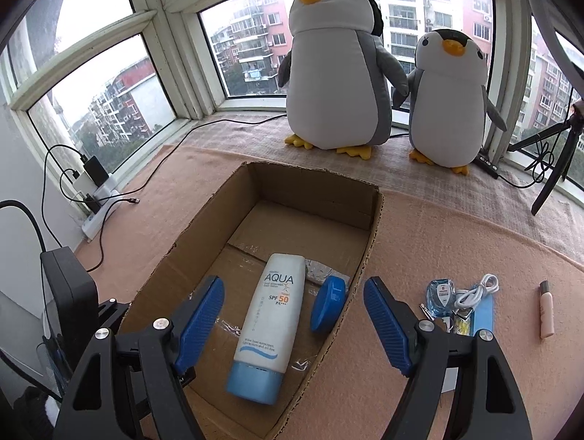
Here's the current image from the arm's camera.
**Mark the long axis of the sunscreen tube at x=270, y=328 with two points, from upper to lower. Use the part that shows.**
x=289, y=252 and x=252, y=401

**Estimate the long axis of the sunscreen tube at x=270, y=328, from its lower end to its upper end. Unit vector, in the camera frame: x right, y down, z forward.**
x=0.19, y=-0.73, z=0.66

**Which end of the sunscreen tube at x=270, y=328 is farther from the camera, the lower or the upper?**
Upper

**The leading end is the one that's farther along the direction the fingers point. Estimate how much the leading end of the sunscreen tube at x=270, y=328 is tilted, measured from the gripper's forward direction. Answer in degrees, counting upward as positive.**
33

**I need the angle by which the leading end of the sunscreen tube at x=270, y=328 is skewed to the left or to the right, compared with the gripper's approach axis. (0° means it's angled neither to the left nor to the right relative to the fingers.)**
13 deg right

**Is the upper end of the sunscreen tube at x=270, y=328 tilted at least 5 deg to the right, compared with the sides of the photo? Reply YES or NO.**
YES

